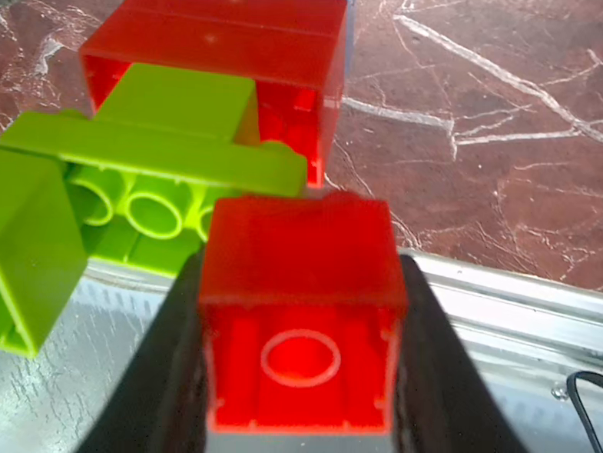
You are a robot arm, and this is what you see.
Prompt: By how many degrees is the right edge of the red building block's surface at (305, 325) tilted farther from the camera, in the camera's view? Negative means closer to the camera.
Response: 3

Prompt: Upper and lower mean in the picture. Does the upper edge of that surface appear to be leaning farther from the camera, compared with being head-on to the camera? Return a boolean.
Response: False

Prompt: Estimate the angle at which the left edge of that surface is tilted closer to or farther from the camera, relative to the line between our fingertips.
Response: Closer by 2°.

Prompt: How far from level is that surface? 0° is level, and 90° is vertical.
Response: 20°.

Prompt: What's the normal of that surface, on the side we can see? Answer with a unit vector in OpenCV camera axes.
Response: x=0.03, y=0.64, z=-0.77

